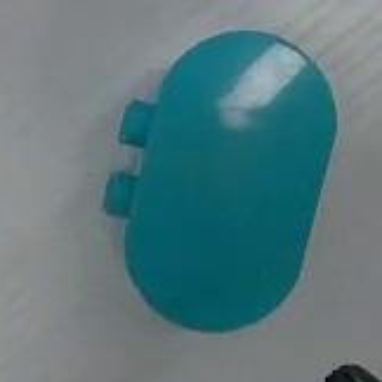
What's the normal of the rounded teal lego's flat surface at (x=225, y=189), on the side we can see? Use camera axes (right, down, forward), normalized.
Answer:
(0.13, 0.04, -0.99)
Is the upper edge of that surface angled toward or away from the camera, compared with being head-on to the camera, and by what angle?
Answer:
toward the camera by 2°
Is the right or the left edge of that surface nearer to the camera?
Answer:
the left edge
